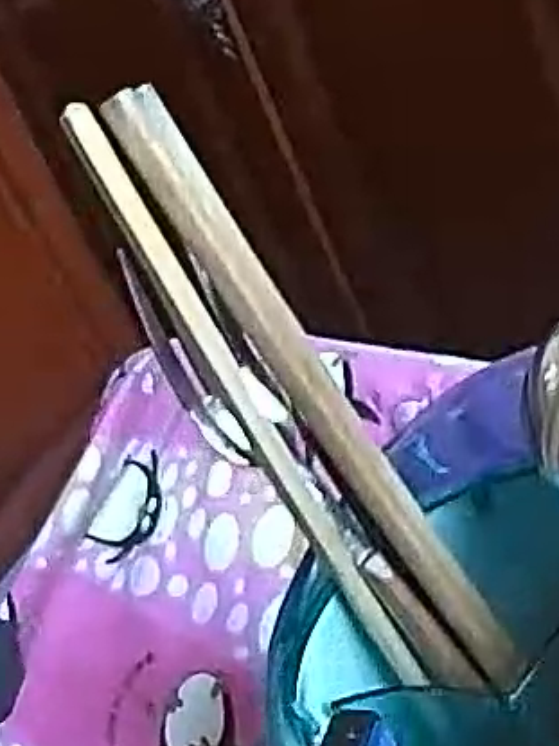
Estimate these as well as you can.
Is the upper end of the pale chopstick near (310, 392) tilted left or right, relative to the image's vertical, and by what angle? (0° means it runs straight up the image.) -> left by 33°
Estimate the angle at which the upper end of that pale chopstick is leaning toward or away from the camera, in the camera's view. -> toward the camera by 14°
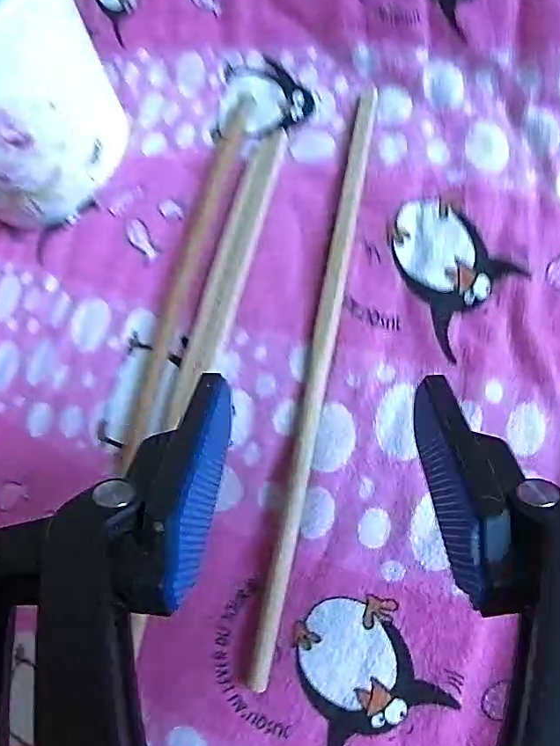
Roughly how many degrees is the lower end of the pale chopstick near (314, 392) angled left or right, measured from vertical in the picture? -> left by 11°
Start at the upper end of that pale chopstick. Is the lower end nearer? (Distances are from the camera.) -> yep
